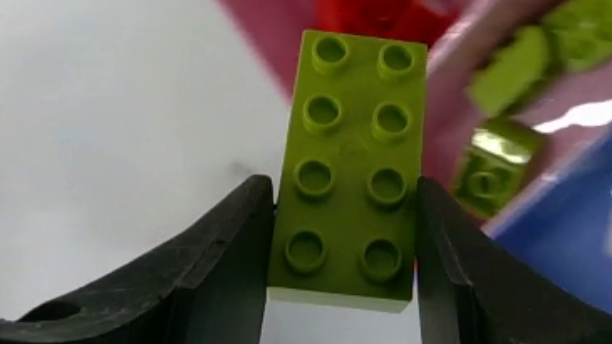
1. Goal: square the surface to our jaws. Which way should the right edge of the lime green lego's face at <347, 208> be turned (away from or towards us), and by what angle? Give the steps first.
Normal (right, down, forward): [-0.07, -0.28, -0.96]
Line between the fingertips: [0.99, 0.01, -0.10]
Result: turn it 1 degree towards us
